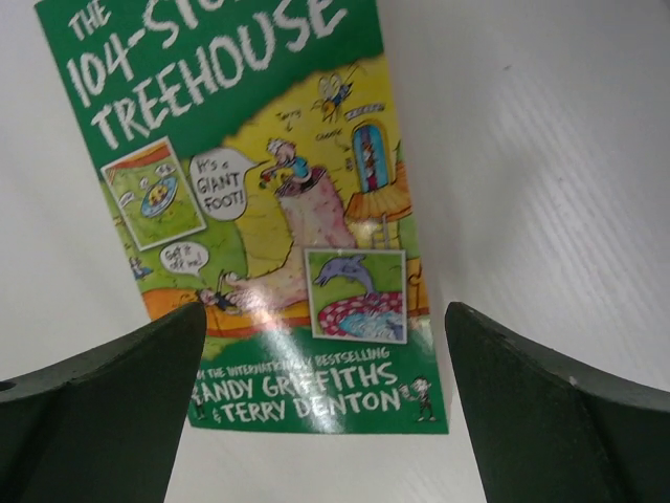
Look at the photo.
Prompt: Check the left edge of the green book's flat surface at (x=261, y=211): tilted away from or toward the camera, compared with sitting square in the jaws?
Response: Away

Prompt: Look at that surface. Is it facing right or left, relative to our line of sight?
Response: Left

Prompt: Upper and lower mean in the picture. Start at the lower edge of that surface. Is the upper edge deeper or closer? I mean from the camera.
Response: Closer

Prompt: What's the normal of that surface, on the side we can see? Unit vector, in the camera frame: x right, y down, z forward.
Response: (-0.26, 0.31, -0.91)

